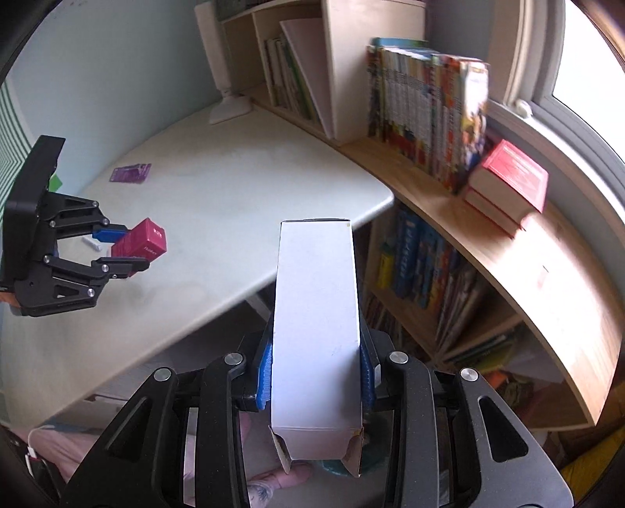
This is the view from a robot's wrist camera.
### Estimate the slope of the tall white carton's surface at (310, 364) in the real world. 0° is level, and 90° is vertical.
4 degrees

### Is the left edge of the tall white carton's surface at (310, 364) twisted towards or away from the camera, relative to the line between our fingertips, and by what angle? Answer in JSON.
{"direction": "away", "degrees": 1}

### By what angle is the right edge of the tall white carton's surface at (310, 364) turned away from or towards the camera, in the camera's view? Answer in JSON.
{"direction": "towards", "degrees": 2}

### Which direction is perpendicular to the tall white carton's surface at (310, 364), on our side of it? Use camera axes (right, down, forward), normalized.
(-0.03, -0.56, -0.83)

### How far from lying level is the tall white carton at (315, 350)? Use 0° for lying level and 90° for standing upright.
2 degrees

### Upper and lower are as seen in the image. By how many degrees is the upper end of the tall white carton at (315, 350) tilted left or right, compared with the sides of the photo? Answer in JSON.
{"direction": "left", "degrees": 1}

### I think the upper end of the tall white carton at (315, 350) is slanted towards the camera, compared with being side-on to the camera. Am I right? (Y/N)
N

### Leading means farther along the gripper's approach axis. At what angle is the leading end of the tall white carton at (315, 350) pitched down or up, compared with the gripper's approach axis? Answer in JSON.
{"direction": "up", "degrees": 45}

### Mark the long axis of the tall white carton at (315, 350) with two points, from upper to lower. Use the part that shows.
(313, 219) and (317, 478)

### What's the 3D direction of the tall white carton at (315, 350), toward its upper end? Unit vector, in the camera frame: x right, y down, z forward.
(-0.01, -0.86, 0.51)

